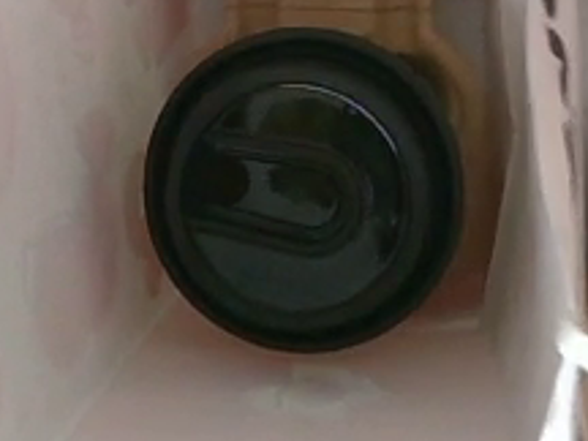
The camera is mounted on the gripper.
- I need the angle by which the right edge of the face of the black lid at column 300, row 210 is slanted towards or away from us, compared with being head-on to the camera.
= towards by 6°
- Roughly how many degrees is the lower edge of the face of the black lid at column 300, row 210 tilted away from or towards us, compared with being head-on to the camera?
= away by 9°
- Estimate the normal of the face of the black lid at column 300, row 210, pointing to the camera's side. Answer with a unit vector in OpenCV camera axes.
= [-0.11, 0.17, -0.98]
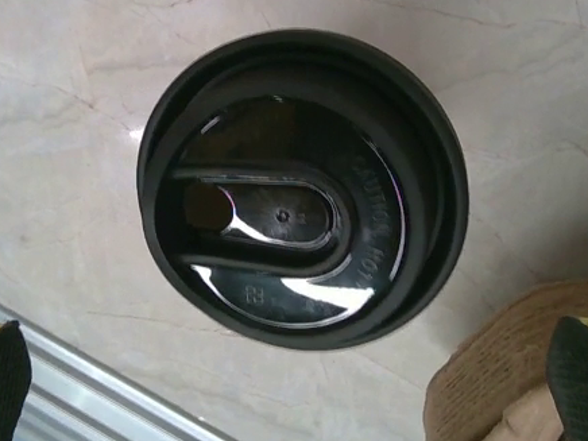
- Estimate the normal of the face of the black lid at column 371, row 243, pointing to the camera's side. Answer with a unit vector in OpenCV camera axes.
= [-0.25, 0.36, -0.90]
